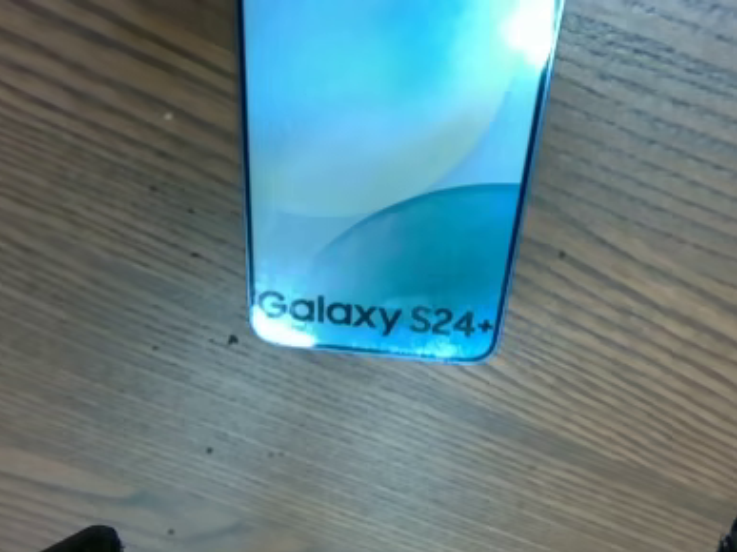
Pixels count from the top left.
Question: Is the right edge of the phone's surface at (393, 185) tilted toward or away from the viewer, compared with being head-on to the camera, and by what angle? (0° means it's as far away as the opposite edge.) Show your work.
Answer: Normal (right, down, forward): [-0.11, 0.42, -0.90]
Result: 5° toward

